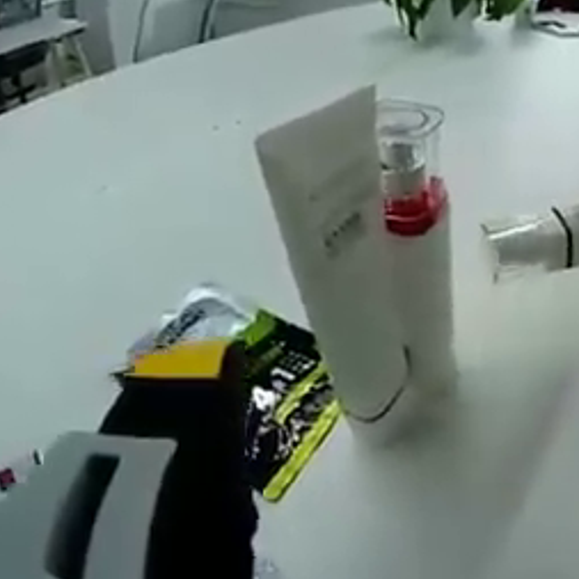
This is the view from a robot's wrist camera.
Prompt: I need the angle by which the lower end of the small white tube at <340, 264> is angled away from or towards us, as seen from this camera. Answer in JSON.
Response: {"direction": "away", "degrees": 40}

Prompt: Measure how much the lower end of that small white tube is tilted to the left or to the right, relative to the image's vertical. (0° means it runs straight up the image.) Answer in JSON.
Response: {"direction": "right", "degrees": 12}

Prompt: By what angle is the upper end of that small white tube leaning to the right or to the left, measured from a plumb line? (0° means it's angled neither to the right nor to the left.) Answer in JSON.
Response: {"direction": "left", "degrees": 1}

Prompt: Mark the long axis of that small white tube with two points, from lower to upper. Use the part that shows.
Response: <385, 431> and <312, 92>

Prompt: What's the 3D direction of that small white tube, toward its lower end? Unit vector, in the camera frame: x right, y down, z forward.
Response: x=0.21, y=0.78, z=0.60

